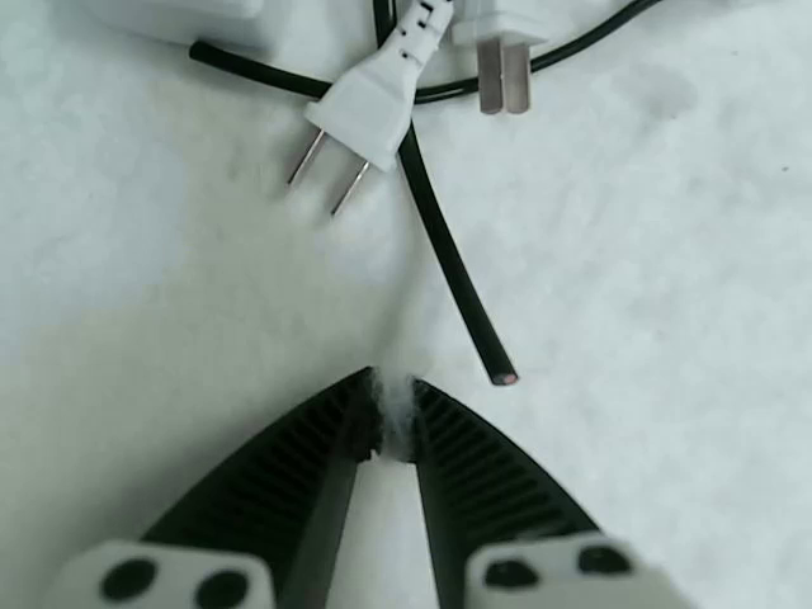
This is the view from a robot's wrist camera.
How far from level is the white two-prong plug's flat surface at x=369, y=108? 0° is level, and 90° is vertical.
6 deg

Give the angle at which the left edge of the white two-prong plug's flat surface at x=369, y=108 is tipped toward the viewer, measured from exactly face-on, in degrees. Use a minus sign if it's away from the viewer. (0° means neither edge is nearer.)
-4

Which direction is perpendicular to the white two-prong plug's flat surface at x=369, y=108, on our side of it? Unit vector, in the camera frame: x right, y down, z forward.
x=-0.01, y=0.02, z=-1.00

